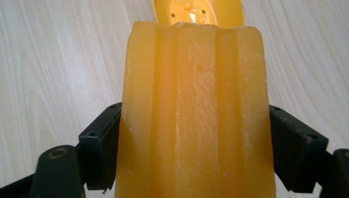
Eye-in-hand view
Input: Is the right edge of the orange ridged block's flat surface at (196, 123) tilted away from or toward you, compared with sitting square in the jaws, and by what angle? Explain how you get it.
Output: Normal (right, down, forward): (0.01, -0.16, -0.99)
Line between the fingertips: (1.00, 0.01, 0.01)
Result: 0°
